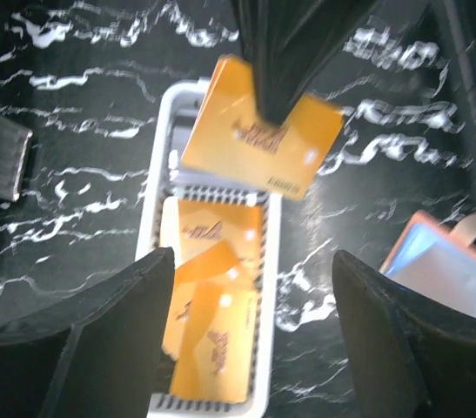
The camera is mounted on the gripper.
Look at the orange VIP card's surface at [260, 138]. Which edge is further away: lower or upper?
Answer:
The lower edge
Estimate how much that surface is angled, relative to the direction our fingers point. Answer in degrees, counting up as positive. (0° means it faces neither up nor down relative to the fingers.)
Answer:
17
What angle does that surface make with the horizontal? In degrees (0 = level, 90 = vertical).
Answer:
49°
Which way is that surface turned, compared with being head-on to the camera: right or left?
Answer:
Right
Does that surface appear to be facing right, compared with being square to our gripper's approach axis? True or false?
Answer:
True
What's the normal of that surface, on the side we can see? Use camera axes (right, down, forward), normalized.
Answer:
[0.45, 0.47, -0.76]
